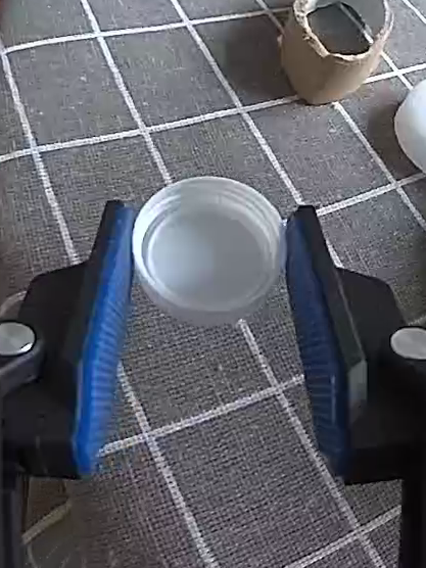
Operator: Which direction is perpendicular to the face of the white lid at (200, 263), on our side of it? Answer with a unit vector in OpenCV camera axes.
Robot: [0.36, -0.28, -0.89]
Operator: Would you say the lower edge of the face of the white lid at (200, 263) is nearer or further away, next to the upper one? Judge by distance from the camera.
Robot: Nearer
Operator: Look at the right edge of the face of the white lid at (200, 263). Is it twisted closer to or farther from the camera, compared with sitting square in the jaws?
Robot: Farther from the camera
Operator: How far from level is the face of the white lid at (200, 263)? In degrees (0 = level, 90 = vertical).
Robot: 13°
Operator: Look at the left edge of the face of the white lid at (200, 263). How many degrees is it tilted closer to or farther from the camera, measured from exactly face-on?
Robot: 21° closer to the camera
